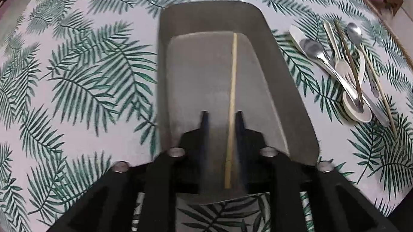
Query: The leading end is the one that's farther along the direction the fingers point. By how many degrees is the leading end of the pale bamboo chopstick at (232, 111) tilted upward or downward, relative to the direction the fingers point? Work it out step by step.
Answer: Ends: upper (235, 32); lower (227, 188)
Axis, lower to upper (right, down, forward): [0.11, -0.93, 0.35]
Fingers: [0.07, -0.49, 0.87]
Result: 40° upward
